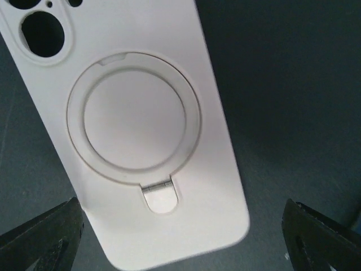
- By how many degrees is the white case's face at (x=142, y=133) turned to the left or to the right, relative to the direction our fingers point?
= Right by 4°
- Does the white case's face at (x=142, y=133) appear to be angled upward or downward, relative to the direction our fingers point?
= Up
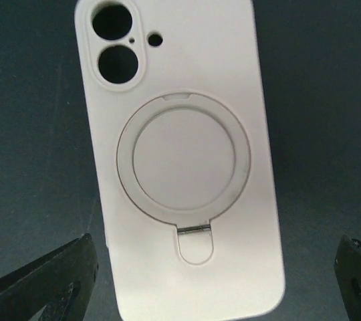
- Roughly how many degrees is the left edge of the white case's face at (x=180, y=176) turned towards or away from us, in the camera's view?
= Away by 1°
